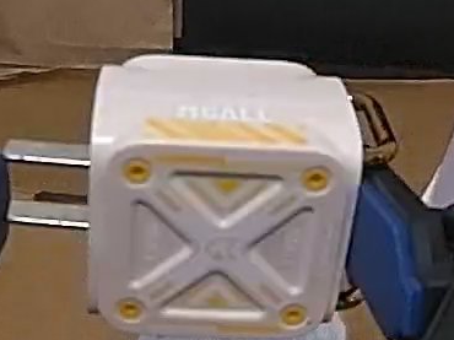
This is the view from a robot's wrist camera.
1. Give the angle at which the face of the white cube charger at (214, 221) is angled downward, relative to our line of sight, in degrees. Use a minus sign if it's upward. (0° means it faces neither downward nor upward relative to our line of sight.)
32
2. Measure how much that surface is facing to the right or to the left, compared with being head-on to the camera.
Right by 2 deg.
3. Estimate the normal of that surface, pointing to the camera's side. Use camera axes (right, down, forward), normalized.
x=0.04, y=0.48, z=-0.88
